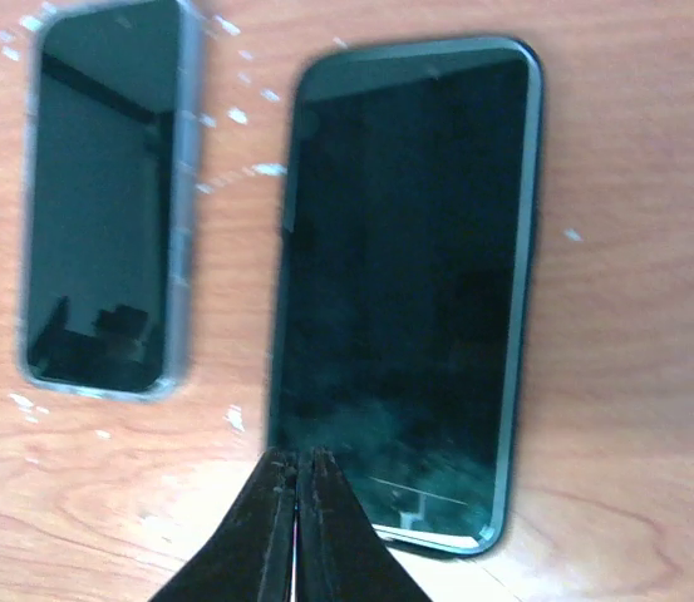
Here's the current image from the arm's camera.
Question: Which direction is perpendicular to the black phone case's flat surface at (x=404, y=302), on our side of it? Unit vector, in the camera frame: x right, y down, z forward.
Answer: x=-0.26, y=-0.02, z=-0.97

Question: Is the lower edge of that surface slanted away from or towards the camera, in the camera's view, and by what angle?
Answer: Towards by 1 degree.

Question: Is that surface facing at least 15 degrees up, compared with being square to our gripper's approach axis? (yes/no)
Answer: Yes.

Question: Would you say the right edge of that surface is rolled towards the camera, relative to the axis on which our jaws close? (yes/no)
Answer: Yes.

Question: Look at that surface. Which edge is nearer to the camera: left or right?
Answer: Right.

